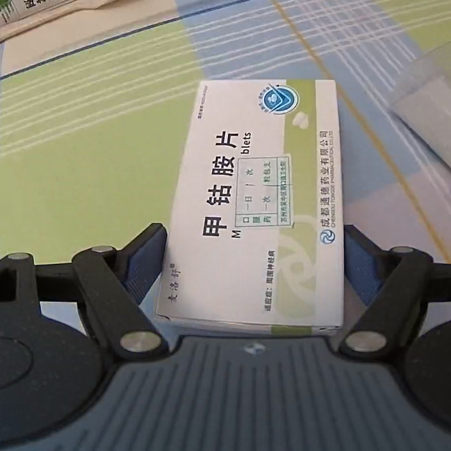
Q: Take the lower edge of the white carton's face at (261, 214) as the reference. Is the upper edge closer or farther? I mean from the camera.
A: farther
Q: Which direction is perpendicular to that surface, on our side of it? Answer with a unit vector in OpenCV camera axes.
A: x=-0.14, y=-0.39, z=-0.91
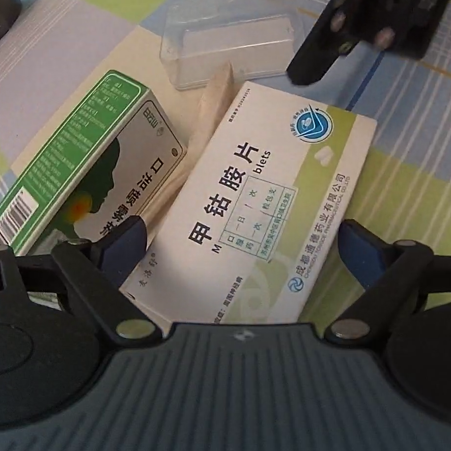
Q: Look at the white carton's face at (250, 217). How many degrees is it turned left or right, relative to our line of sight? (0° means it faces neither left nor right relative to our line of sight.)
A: 6 deg left
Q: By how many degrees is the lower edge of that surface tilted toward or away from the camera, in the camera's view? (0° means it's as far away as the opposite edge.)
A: 16 deg toward
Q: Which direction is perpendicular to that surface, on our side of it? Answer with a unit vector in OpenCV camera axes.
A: x=-0.16, y=-0.25, z=-0.95
